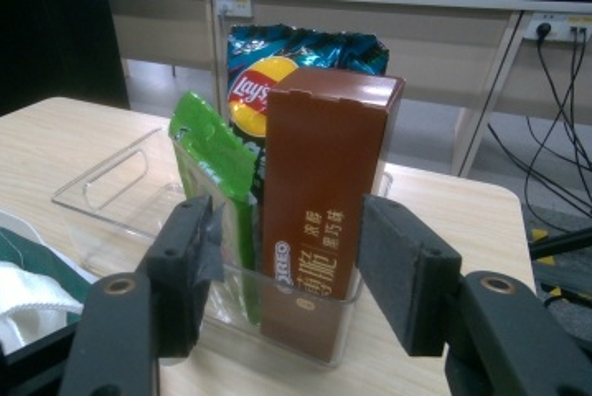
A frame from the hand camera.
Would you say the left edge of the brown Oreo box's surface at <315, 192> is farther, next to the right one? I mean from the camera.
yes

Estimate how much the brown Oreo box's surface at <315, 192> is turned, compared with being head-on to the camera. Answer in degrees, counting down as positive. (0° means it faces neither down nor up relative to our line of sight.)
32

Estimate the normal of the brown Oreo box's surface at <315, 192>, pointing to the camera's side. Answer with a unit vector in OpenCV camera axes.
x=-0.32, y=0.52, z=-0.79

